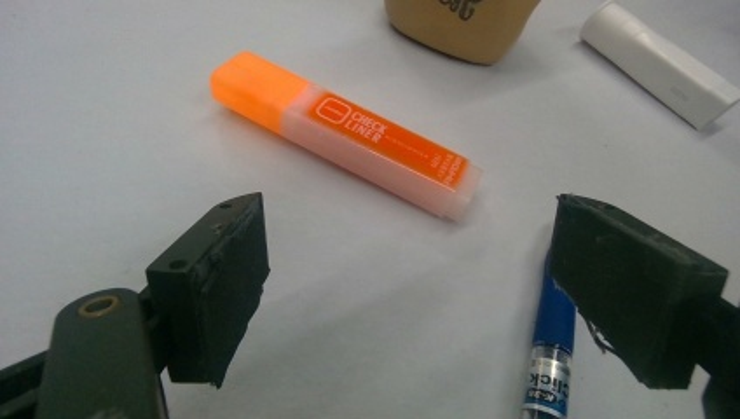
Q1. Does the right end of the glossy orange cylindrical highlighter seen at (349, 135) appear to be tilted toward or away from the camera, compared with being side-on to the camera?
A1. toward

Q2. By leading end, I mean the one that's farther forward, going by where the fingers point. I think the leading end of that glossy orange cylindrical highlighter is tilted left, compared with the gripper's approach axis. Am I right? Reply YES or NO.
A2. YES

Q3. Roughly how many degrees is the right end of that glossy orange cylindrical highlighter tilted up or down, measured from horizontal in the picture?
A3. 27° down

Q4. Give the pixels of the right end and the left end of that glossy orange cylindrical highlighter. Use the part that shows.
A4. (471, 197) and (215, 68)

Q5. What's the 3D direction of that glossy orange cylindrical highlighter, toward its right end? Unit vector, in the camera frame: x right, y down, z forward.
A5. [0.87, 0.46, -0.14]

